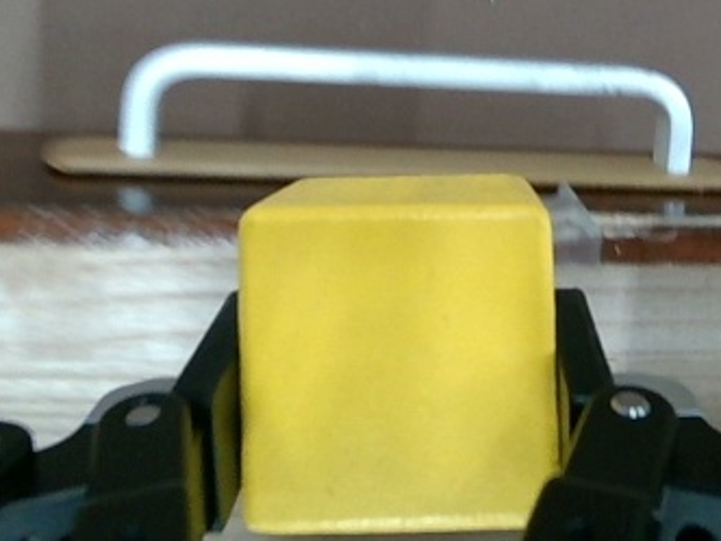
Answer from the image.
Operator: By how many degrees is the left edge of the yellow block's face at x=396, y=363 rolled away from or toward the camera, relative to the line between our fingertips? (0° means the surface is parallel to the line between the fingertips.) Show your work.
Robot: Normal (right, down, forward): [-0.09, 0.20, -0.98]
Line between the fingertips: [0.99, 0.00, -0.11]
Result: toward the camera by 1 deg
